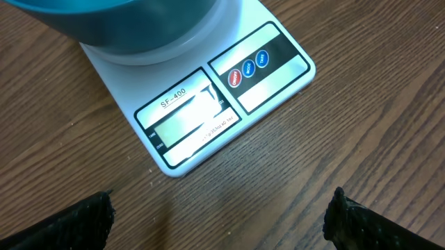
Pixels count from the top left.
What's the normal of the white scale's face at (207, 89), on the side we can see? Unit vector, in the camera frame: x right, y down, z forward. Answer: [-0.01, -0.19, -0.98]
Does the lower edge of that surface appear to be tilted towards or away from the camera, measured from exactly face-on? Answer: towards the camera
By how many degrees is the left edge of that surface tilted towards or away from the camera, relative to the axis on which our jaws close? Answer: 0 deg
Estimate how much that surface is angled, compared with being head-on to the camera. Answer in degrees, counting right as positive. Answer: -4
